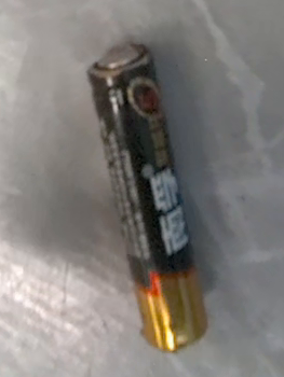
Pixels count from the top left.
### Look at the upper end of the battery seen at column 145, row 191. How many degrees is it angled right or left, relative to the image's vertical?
Left by 13 degrees

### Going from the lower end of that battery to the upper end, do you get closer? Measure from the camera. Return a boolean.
True

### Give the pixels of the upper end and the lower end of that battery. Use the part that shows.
column 112, row 46 and column 180, row 349

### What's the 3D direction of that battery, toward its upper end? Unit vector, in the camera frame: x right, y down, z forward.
x=-0.22, y=-0.90, z=-0.38

